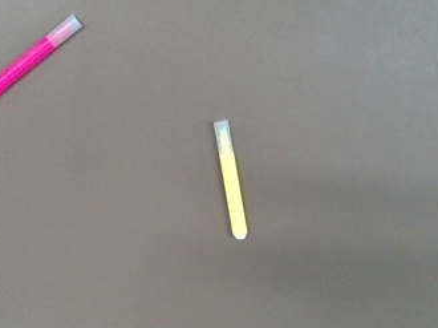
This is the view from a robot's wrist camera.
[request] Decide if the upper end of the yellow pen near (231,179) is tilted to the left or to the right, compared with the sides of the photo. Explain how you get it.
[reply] Ends: upper (220,120); lower (241,239)
Result: To the left
